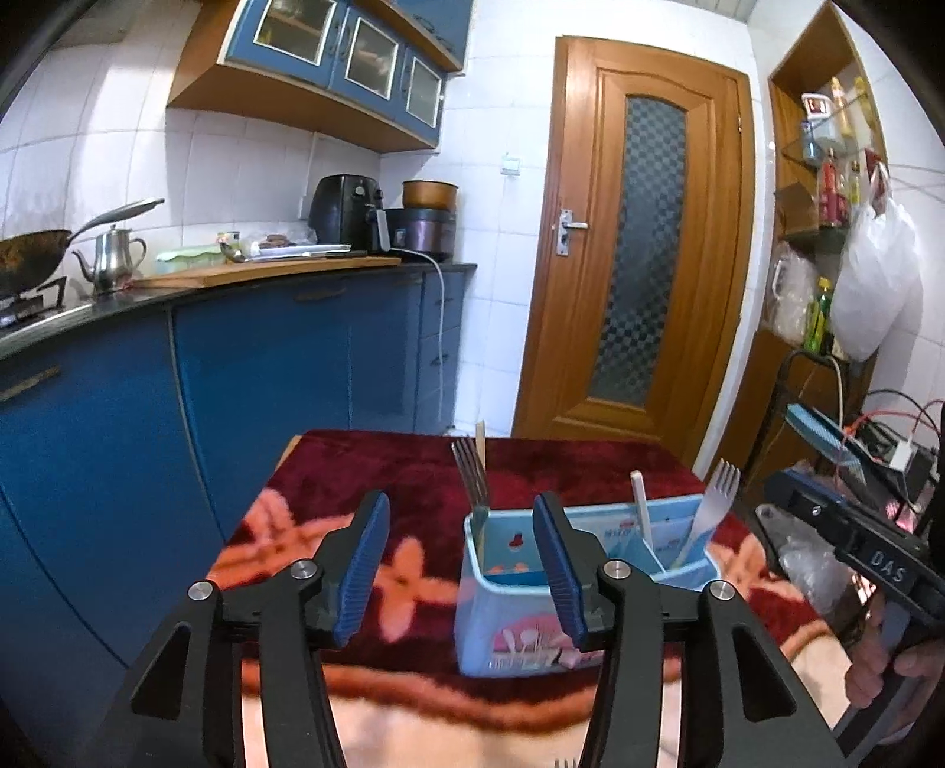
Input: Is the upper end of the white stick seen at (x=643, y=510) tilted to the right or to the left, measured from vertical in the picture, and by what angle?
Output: To the left by 11°
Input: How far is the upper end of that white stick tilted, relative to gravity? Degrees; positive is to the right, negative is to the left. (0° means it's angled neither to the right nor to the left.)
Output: -32
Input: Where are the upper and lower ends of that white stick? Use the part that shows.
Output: (x=635, y=470) and (x=650, y=550)
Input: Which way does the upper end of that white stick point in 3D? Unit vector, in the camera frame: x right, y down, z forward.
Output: (-0.34, -0.94, -0.05)
